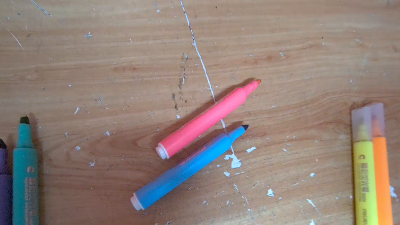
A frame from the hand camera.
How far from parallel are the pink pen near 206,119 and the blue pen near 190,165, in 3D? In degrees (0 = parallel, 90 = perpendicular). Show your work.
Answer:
Ends: right 260,79; left 158,155
Axis, left to right (right, down, forward): [0.77, -0.50, 0.40]
Other ends: right 247,125; left 133,205
Other axis, left to right: [0.79, -0.45, 0.41]
Result: 3 degrees
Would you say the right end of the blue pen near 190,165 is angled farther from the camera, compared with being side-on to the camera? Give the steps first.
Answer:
Ends: right 247,125; left 133,205
Axis, left to right (right, down, forward): [0.79, -0.45, 0.41]
Result: yes
